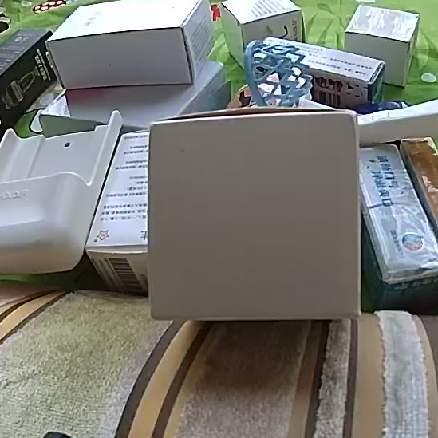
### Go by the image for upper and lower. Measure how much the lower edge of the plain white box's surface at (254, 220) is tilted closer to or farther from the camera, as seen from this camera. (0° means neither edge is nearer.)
7 degrees closer

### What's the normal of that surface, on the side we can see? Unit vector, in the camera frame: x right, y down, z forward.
x=-0.16, y=-0.12, z=-0.98

